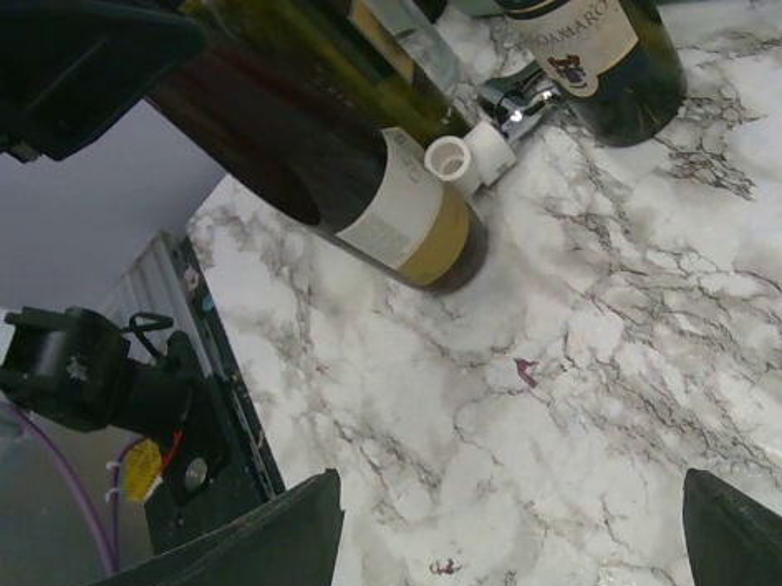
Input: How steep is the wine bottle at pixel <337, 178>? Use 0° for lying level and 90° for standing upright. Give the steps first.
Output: Ends: left <168, 62>; right <475, 273>
Axis, right to left (right, down, forward): [-0.73, -0.41, -0.55]
Up: [-0.66, -0.44, -0.61]
Result: 85°
